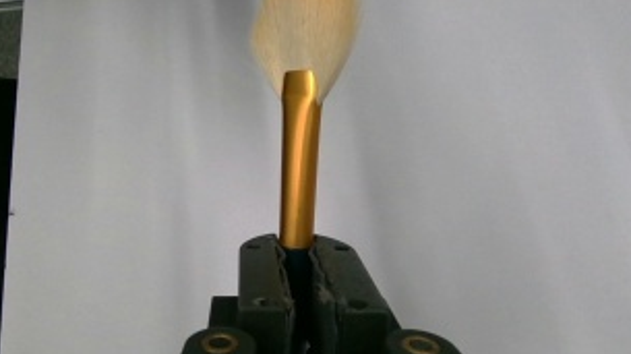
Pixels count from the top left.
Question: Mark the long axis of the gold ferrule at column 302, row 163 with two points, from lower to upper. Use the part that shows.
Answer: column 299, row 249 and column 304, row 71

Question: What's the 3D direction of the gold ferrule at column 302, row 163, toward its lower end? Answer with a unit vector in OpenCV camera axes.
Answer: x=-0.03, y=0.99, z=0.15

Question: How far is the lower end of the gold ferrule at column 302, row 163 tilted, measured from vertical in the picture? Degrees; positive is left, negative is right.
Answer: 2

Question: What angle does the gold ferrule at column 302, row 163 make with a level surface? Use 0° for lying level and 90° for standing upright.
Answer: 36 degrees

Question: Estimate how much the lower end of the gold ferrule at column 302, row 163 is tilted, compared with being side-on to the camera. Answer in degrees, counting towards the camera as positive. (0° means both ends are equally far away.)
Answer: -7

